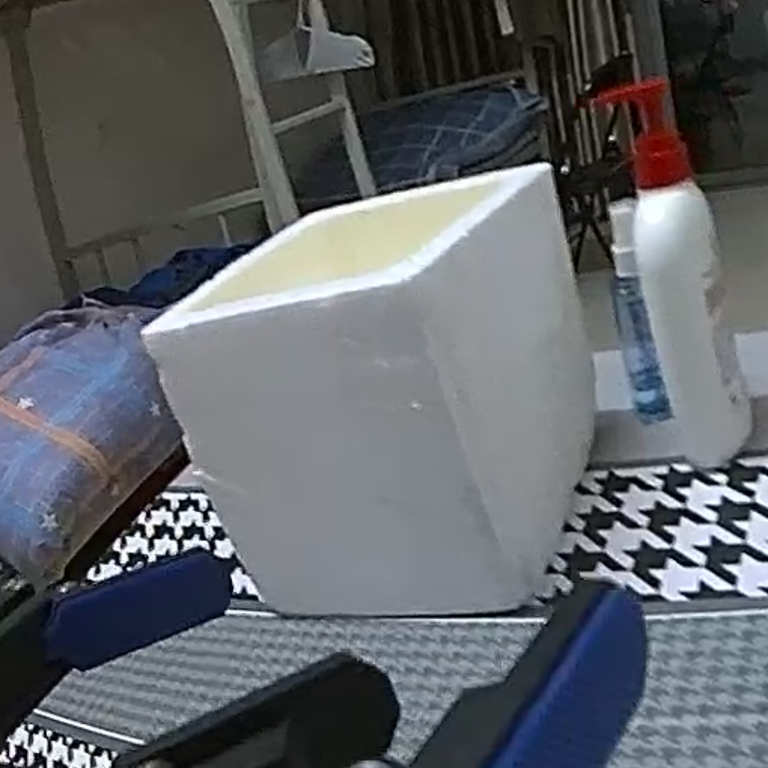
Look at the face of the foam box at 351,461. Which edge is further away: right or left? Left.
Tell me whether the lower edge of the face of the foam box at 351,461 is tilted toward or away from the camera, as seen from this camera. Away.
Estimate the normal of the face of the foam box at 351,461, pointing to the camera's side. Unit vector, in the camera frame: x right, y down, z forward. (-0.44, 0.46, -0.77)
